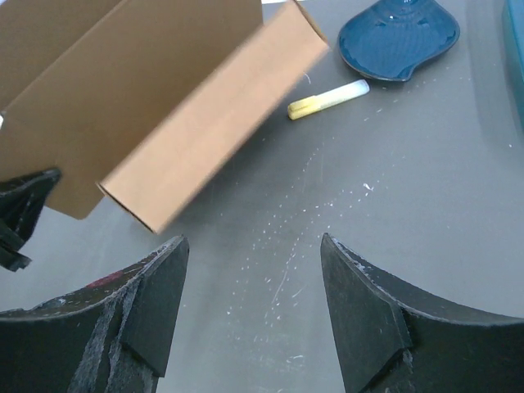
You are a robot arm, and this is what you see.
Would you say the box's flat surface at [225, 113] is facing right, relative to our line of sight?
Yes
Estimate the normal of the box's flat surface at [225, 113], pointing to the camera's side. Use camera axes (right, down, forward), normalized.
x=0.34, y=-0.02, z=-0.94
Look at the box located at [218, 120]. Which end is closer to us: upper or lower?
The lower end
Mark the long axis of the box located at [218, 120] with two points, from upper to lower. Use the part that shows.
[311, 20] and [132, 215]
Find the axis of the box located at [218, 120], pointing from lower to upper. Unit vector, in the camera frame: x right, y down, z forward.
x=0.61, y=-0.76, z=0.24
